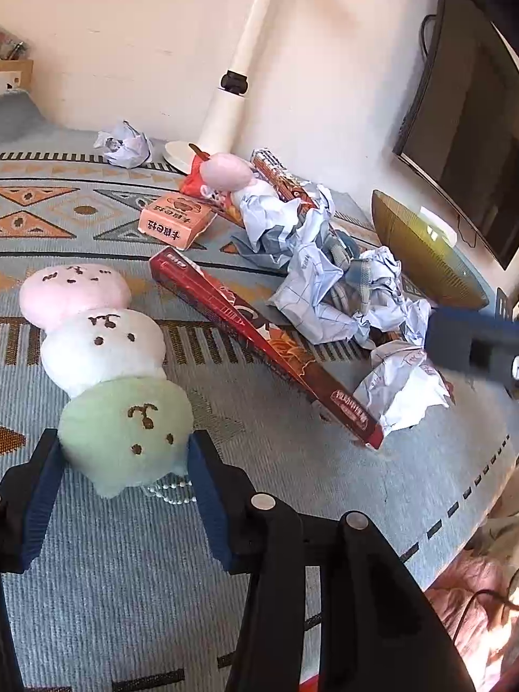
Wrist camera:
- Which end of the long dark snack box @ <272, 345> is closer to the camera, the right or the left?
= the right end
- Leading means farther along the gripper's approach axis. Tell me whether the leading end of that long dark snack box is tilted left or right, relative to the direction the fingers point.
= left
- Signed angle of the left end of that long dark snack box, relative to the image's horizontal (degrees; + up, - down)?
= 39
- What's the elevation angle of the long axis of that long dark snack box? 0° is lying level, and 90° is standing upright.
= 6 degrees
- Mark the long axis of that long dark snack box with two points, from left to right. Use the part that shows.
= <152, 256> and <381, 443>
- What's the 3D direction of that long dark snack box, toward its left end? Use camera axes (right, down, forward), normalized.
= (-0.77, -0.61, 0.20)
